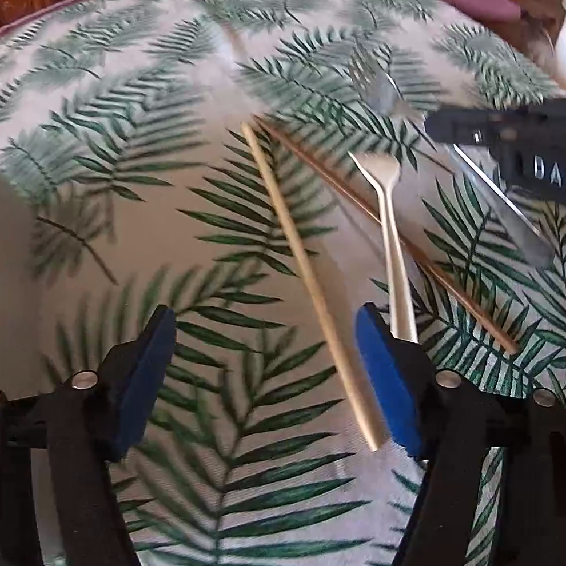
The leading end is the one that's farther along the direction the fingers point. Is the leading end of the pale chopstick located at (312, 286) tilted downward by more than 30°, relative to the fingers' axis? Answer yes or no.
No
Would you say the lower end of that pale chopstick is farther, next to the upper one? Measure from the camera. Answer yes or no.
No
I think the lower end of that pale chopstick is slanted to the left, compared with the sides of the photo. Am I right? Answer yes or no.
No
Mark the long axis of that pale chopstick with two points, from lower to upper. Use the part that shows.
(377, 449) and (244, 122)
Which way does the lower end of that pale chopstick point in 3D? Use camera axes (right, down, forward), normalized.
x=0.32, y=0.87, z=-0.39
